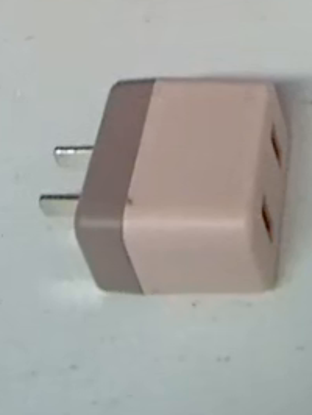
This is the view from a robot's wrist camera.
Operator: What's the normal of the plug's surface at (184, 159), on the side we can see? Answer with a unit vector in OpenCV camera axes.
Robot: [-0.26, -0.55, -0.79]
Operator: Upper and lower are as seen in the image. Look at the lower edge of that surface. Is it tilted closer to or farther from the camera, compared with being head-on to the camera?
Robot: Closer.
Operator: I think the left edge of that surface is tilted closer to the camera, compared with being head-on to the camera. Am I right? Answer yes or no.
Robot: No.
